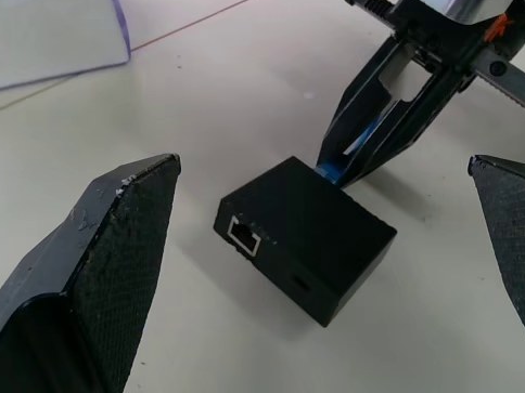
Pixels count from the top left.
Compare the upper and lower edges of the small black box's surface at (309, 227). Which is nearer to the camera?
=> The lower edge.
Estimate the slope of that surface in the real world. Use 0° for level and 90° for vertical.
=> 4°.
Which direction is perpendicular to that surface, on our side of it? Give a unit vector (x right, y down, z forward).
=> [0.07, -0.56, -0.82]
